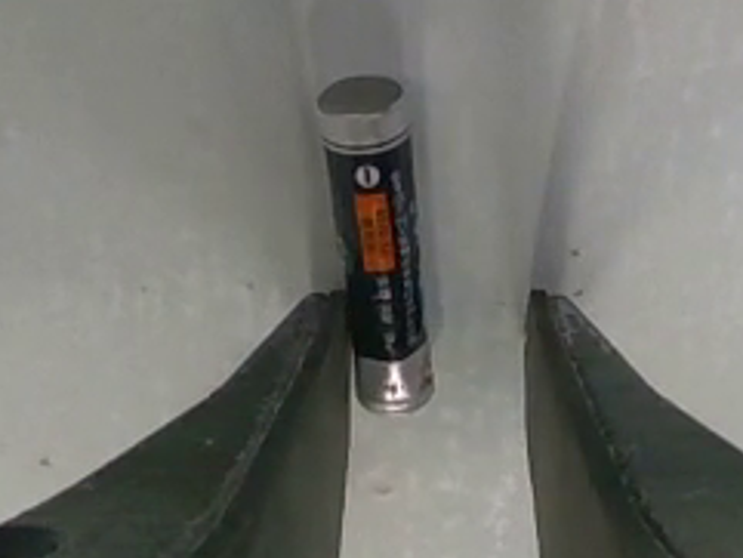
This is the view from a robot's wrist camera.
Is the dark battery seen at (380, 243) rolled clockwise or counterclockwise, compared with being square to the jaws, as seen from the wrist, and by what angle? 3 degrees counterclockwise.
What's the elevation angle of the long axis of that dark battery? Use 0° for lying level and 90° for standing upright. 0 degrees.
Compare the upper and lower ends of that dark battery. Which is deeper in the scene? Lower.
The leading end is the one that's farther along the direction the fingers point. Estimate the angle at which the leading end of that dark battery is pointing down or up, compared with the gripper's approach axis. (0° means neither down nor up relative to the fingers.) 71 degrees up.
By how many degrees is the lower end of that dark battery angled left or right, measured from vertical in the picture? 6 degrees right.
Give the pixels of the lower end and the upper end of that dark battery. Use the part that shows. (397, 413) and (364, 75)
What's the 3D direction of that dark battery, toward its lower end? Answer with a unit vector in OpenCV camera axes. x=0.09, y=0.81, z=0.58
